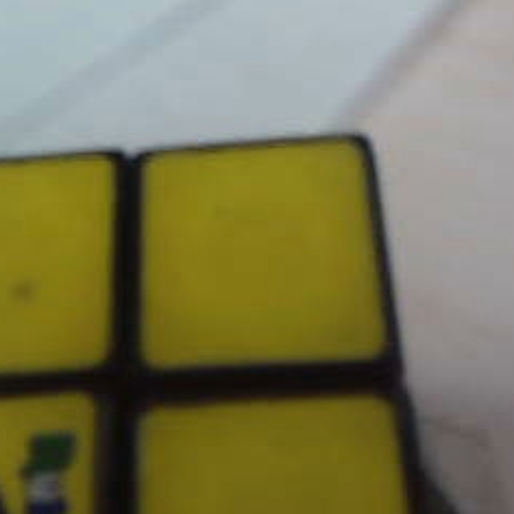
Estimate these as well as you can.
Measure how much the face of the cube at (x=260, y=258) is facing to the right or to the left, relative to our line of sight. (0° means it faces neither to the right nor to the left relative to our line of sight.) 7 deg to the left
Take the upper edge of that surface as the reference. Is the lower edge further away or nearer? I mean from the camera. nearer
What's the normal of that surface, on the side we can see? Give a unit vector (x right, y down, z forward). [-0.11, -0.42, -0.90]
